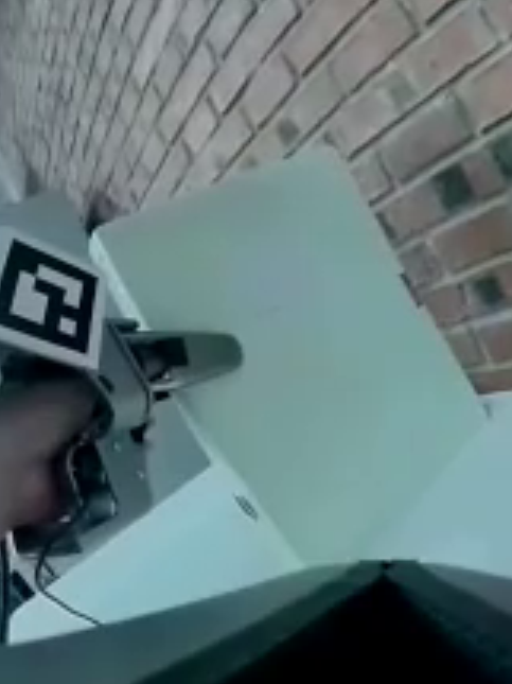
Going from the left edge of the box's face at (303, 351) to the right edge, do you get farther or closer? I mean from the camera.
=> Farther.
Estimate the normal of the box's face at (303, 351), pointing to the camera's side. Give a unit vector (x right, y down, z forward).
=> [0.35, -0.13, -0.93]
